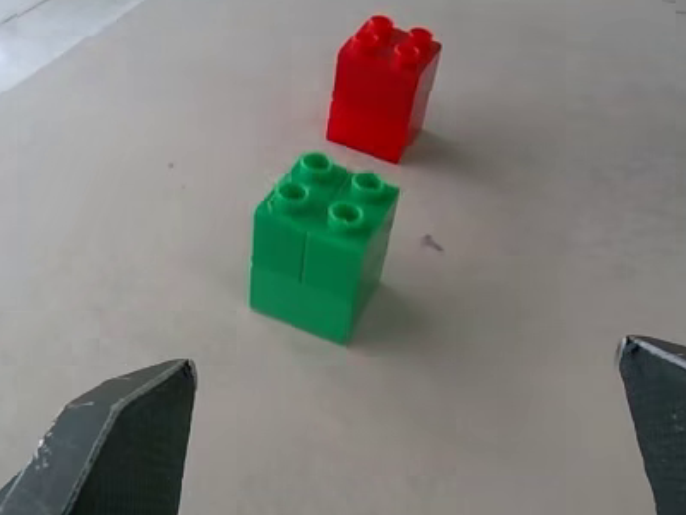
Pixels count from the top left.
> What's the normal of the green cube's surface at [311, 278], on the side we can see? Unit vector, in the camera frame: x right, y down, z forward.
x=-0.35, y=0.55, z=-0.76
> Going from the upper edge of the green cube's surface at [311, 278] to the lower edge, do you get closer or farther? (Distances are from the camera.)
Farther
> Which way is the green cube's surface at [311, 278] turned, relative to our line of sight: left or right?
Left
